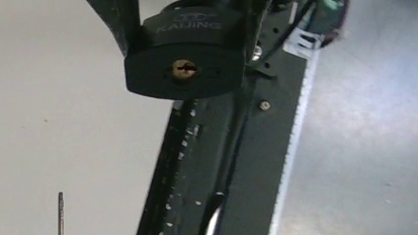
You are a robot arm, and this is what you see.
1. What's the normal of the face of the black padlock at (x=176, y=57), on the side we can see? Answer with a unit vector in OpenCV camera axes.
x=-0.04, y=0.53, z=-0.84
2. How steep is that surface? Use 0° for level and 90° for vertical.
58°
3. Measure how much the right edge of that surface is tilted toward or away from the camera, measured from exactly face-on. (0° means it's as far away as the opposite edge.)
6° toward
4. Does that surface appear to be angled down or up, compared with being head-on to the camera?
down
